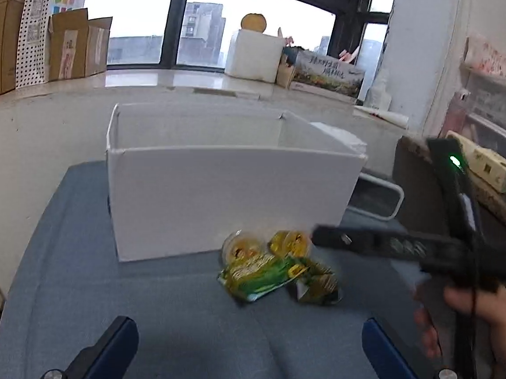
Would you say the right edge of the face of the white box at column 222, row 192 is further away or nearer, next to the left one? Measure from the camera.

further away

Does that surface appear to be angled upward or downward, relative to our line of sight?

downward

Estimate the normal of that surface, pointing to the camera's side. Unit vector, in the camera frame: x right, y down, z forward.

(0.40, 0.49, -0.77)

